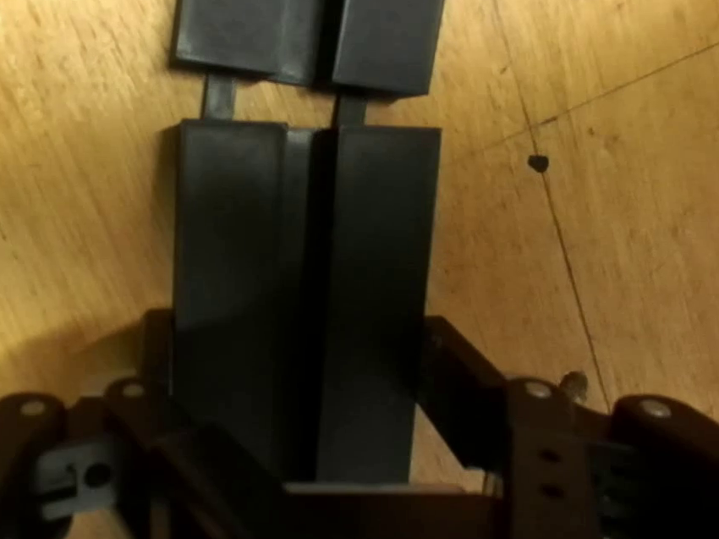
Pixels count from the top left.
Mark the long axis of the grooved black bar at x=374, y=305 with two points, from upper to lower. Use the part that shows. x=385, y=126 and x=362, y=487
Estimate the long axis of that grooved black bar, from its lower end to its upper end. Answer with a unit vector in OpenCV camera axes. (0.06, -0.98, -0.18)
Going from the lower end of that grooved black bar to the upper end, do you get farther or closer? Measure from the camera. Closer.
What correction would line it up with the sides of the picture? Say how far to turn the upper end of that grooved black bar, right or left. Turn it left by 4°.
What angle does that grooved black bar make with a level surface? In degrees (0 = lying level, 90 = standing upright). 1°.
